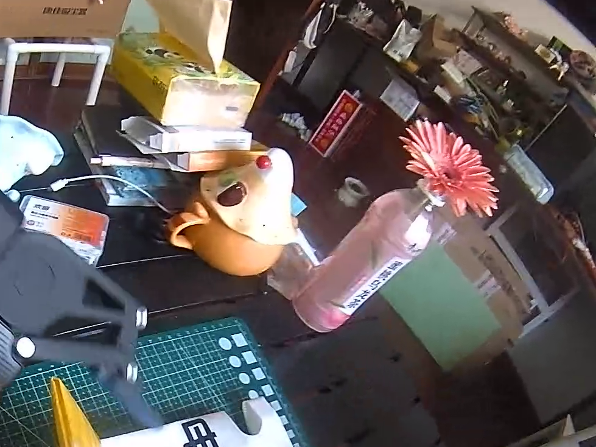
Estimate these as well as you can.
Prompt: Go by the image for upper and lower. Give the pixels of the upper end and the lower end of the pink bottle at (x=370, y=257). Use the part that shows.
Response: (x=431, y=190) and (x=306, y=323)

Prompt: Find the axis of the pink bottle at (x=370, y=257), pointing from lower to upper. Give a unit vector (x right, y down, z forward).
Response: x=0.56, y=-0.72, z=-0.41

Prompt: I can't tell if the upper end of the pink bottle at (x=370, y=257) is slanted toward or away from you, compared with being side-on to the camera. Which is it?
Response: Toward

